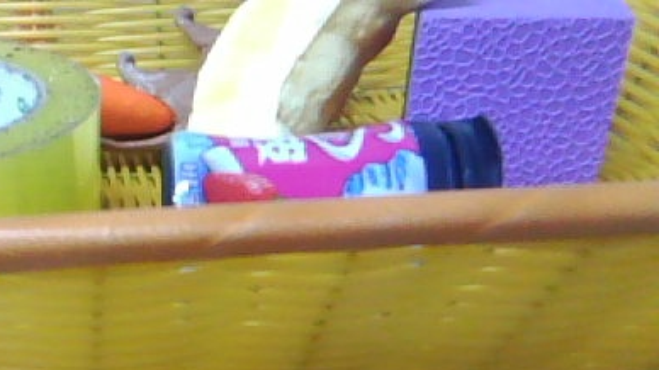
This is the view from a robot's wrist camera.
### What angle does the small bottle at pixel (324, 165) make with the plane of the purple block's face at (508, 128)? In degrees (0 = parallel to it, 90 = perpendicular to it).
15 deg.

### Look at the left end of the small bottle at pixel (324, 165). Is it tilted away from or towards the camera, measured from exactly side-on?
Towards.

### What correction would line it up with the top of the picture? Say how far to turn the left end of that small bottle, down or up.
Turn it 4 deg up.

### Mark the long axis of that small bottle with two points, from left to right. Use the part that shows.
(162, 176) and (503, 153)

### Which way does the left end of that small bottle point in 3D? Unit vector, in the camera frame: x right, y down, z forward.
(-0.98, 0.03, -0.20)

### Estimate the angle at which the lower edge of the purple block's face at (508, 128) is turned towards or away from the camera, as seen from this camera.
18 deg away.

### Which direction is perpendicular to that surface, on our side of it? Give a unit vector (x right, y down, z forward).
(-0.05, 0.36, -0.93)

